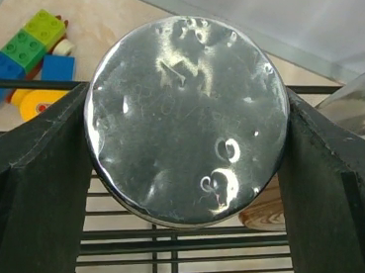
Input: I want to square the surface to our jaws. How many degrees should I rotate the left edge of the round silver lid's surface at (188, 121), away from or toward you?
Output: turn it away from me by 3 deg
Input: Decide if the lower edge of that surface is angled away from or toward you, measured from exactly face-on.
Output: toward me
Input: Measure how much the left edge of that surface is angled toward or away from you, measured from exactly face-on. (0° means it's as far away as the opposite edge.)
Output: toward me by 4 deg
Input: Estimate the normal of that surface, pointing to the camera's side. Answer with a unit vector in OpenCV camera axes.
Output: [0.06, -0.17, -0.98]
